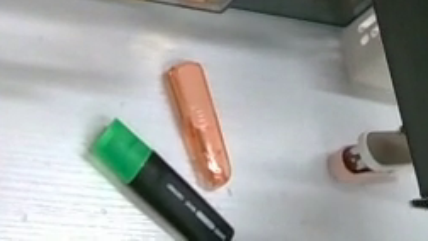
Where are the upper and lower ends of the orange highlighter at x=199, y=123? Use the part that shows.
x=180, y=63 and x=219, y=187
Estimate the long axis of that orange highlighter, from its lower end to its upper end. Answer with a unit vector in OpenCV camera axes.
[-0.32, -0.94, 0.14]
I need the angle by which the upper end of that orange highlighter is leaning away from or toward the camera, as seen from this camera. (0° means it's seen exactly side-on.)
away from the camera by 8 deg
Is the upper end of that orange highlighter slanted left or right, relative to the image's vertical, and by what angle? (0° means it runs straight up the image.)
left by 17 deg
